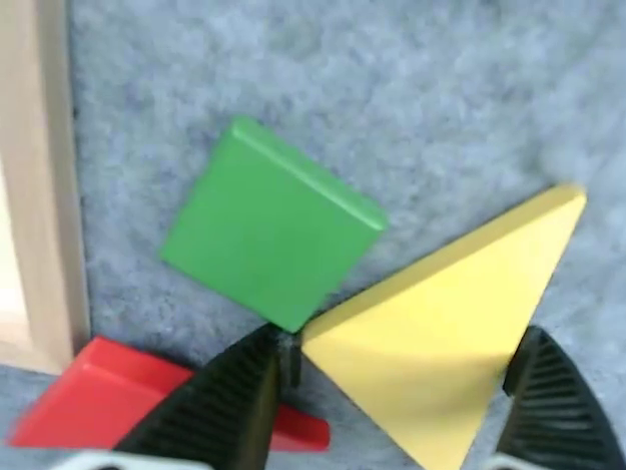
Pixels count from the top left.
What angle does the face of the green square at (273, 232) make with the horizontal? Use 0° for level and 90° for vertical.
1 deg

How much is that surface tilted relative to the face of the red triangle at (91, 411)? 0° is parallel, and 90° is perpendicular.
6 deg

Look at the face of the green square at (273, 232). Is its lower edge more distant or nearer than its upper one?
more distant

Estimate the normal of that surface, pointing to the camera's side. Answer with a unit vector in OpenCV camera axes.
(-0.11, 0.50, -0.86)

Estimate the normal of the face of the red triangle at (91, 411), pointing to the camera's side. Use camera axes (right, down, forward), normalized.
(-0.02, 0.55, -0.84)

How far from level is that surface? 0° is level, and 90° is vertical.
5 deg

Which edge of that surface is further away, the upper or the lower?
lower

